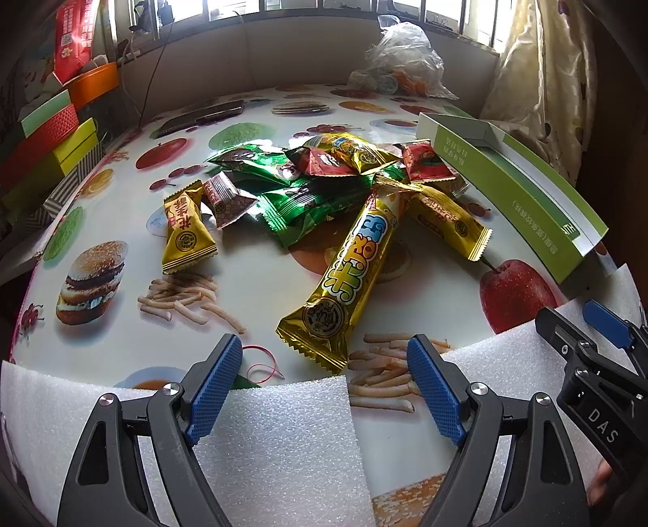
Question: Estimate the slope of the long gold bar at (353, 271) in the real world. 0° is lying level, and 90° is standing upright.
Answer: 10°

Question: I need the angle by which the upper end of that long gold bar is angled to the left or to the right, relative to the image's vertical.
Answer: Right by 27°

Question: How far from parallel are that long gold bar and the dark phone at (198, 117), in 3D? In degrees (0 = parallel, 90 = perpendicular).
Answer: 51°

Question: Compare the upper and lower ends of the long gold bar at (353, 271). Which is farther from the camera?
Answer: Upper

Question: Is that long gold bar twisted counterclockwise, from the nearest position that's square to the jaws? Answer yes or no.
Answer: No

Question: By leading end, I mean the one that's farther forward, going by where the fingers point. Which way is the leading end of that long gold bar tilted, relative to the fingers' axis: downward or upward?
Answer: Up

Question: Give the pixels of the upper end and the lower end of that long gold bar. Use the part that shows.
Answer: (396, 181) and (306, 361)

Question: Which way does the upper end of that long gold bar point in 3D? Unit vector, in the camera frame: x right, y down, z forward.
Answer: (0.45, -0.79, 0.41)

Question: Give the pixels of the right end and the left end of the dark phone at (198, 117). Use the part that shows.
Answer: (244, 106) and (153, 133)

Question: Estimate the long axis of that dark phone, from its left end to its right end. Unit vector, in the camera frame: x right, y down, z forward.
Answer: (0.98, -0.17, 0.13)

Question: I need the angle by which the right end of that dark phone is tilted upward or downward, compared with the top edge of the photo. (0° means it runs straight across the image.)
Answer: Up by 16°

